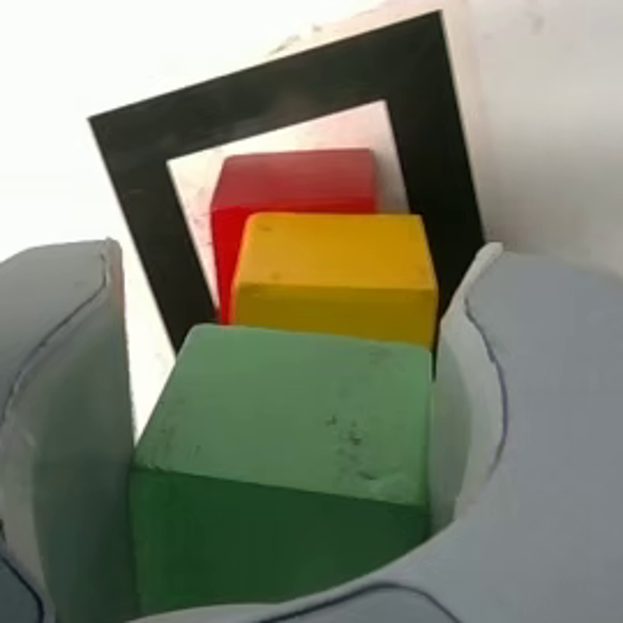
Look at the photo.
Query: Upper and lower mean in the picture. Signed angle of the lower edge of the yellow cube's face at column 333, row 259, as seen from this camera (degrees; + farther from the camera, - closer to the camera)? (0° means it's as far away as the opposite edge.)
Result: -63
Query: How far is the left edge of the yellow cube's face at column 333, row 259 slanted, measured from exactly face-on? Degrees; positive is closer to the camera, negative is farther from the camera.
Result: 3
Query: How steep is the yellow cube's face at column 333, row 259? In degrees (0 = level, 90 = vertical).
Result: 87°.
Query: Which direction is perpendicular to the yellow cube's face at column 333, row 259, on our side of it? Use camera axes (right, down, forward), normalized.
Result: x=0.02, y=-0.86, z=-0.50
